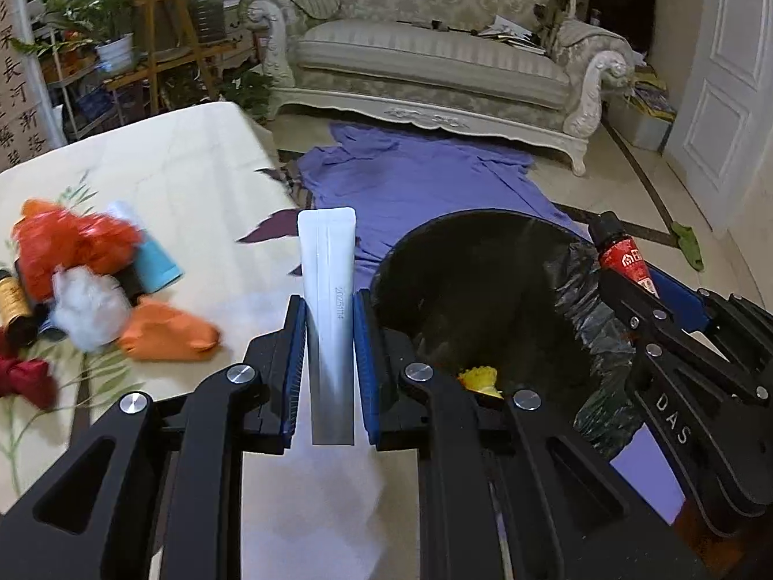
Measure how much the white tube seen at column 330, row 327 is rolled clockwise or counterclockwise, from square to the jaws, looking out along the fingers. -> 0 deg
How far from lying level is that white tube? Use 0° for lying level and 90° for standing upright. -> 23 deg
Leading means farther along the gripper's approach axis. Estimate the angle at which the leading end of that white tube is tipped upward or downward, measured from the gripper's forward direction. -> Up by 48 deg
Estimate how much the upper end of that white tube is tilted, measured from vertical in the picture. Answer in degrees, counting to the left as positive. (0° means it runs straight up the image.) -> 0
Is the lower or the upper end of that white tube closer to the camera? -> Lower
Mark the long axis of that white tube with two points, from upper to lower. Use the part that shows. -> column 329, row 208 and column 331, row 445
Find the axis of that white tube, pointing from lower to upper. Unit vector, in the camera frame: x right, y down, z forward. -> (-0.06, -0.97, 0.25)
